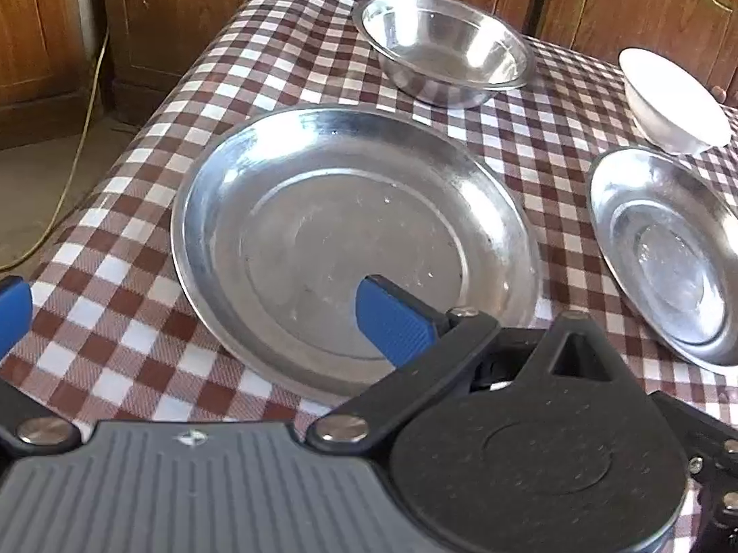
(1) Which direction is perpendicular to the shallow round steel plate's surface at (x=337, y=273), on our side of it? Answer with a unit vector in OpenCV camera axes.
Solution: x=0.26, y=-0.57, z=-0.78
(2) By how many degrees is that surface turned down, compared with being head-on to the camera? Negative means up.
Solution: -36
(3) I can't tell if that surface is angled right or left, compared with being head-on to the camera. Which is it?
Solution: Right
